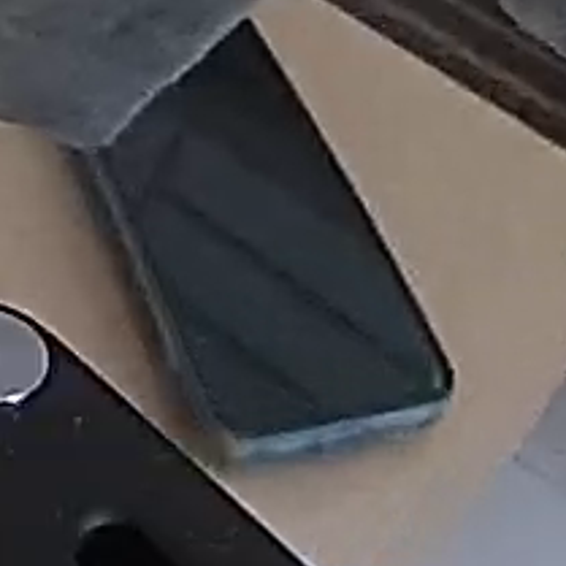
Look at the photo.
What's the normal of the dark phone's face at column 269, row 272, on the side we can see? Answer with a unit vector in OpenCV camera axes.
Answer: (0.38, -0.66, -0.64)
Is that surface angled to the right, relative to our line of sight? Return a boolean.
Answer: True
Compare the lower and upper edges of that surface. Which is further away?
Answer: The upper edge
